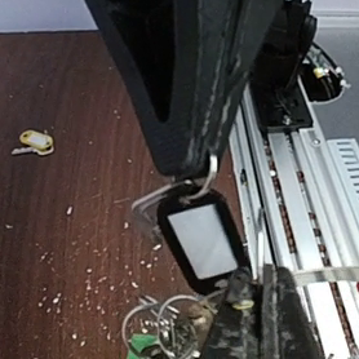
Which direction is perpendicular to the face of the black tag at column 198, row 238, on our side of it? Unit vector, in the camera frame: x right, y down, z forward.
[-0.06, 0.43, -0.90]

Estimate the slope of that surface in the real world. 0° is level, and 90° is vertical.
65 degrees.

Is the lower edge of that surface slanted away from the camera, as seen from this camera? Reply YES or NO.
YES

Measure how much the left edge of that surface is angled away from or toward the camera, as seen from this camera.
Away by 1 degree.

